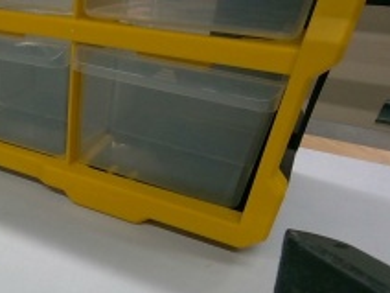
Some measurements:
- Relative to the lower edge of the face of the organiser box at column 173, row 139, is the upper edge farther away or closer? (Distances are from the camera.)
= Closer
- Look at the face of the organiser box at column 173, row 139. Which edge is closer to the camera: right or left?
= The right edge
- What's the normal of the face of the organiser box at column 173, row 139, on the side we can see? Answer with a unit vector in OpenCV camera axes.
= [-0.25, 0.36, -0.90]
